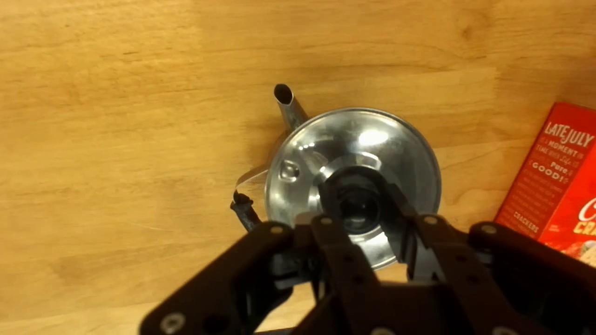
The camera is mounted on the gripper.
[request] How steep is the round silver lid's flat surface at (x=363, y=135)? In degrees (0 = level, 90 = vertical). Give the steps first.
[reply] Normal (right, down, forward): x=0.02, y=0.14, z=-0.99
Up: x=0.11, y=0.42, z=-0.90
Result: 17°
